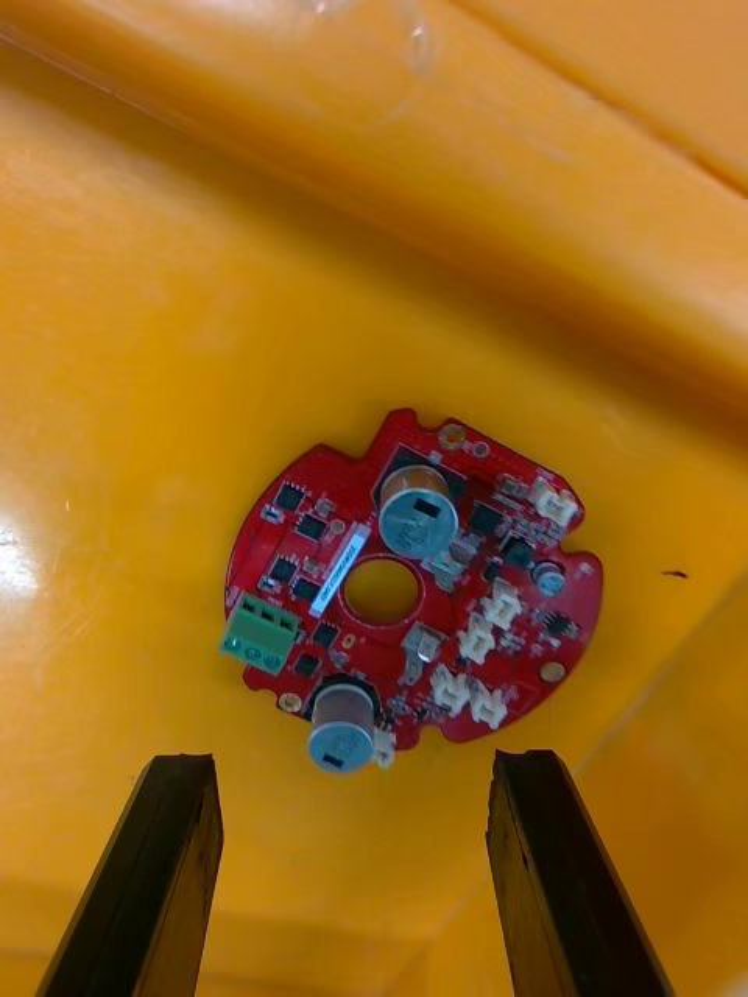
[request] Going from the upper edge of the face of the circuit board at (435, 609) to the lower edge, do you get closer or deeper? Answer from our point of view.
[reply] Deeper
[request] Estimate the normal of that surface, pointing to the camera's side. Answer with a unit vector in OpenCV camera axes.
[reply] (-0.02, 0.39, -0.92)
